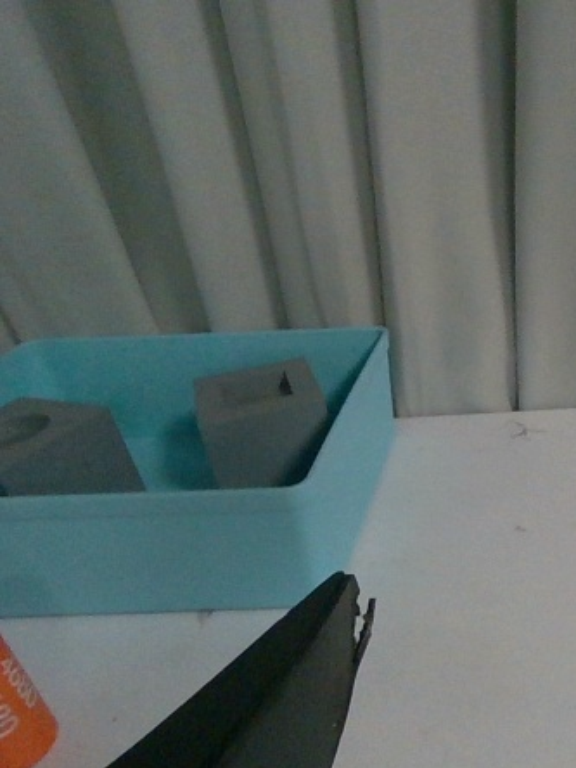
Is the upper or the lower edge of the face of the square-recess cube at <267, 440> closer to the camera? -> Upper
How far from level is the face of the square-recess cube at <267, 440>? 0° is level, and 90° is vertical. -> 89 degrees
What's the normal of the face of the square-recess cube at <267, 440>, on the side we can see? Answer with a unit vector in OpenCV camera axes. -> (0.17, 0.39, -0.90)
